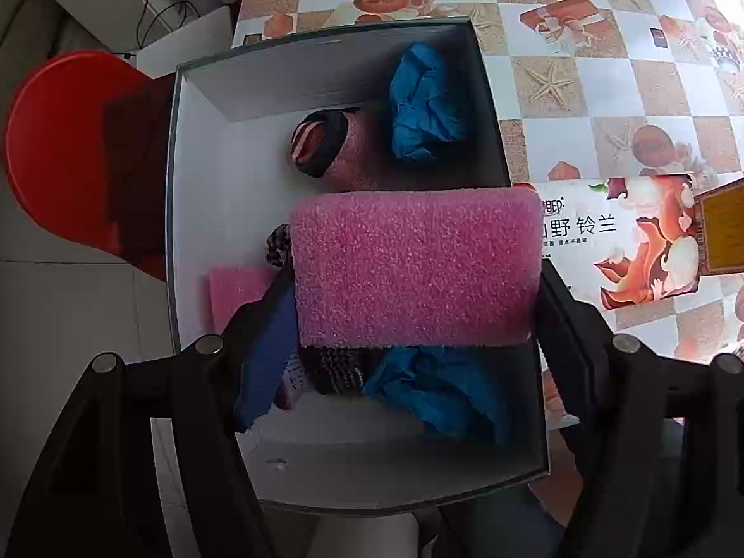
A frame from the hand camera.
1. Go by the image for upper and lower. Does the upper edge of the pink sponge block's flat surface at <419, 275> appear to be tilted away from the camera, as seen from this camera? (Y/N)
N
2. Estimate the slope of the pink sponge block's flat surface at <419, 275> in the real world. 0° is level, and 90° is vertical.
13 deg
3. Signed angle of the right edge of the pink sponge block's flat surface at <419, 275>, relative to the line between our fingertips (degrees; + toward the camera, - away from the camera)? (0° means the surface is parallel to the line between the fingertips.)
2
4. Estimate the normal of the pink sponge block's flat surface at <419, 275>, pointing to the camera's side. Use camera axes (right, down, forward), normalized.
[-0.13, 0.27, -0.96]
